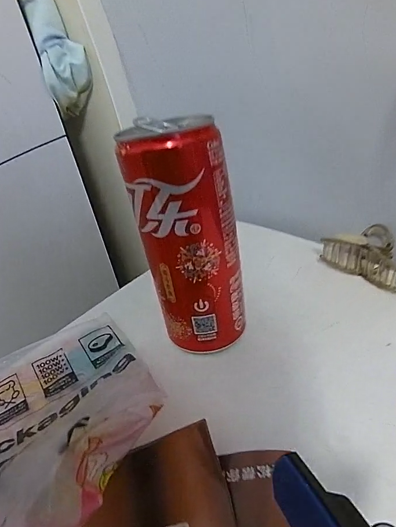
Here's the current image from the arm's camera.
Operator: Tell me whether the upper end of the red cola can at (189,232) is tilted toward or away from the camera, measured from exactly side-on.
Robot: toward
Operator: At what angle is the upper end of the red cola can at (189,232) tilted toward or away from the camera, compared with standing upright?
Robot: 0 degrees
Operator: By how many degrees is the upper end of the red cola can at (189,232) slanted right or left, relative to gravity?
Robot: right by 1 degree
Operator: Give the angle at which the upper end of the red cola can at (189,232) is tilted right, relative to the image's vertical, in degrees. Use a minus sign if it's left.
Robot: -11
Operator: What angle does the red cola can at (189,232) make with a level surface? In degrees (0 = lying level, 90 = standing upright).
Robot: 89 degrees
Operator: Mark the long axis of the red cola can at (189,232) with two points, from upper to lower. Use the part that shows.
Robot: (163,114) and (209,352)
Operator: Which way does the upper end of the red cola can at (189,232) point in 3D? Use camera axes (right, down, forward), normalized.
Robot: [-0.14, -0.86, -0.50]
